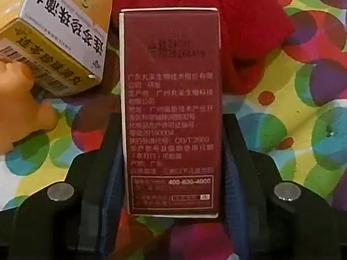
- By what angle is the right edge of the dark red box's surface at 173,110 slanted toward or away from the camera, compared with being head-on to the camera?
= 2 degrees toward
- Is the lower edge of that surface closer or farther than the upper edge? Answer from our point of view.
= farther
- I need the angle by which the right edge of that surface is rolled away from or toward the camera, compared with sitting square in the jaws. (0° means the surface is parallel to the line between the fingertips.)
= 2 degrees toward
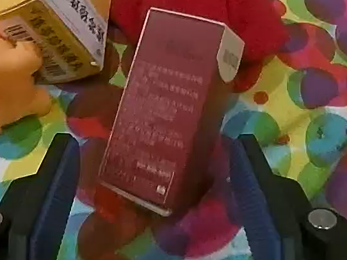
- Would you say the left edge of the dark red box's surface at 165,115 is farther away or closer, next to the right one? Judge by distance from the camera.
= farther away
